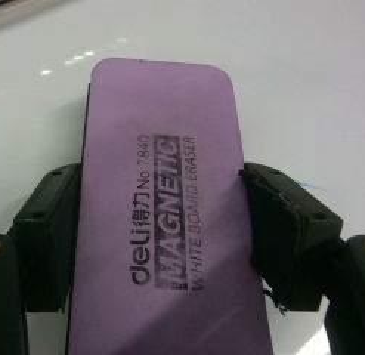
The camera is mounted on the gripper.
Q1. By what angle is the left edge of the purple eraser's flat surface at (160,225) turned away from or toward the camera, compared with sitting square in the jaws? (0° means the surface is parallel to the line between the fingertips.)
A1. 6 degrees toward the camera

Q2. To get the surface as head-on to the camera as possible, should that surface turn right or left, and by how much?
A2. turn it 11 degrees left

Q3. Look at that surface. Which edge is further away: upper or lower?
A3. the upper edge

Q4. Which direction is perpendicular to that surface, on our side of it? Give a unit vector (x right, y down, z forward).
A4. x=0.24, y=-0.40, z=-0.88

